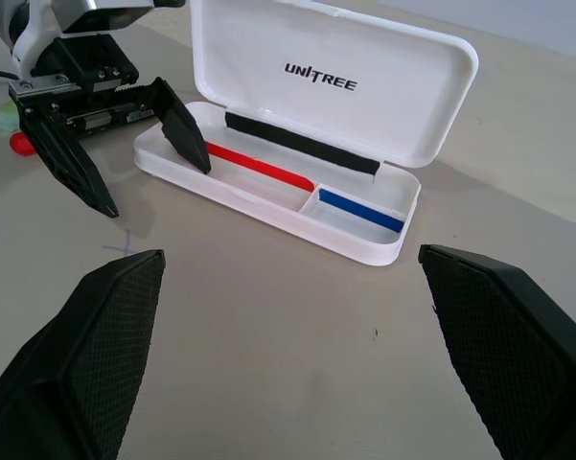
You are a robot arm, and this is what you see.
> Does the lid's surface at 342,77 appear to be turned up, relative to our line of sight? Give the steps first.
Normal (right, down, forward): x=-0.46, y=0.59, z=-0.66
Result: no
